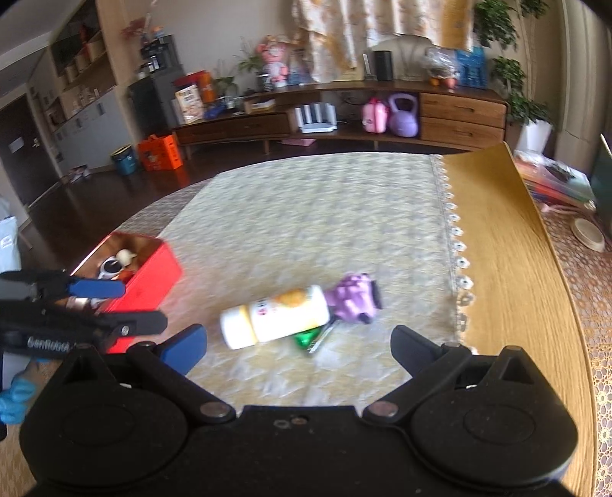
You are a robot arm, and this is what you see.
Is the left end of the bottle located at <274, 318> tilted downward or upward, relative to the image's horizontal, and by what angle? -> down by 17 degrees
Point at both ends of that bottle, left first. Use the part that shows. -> <222, 334> and <326, 302>
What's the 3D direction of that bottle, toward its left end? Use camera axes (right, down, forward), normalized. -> [-0.95, 0.30, -0.09]
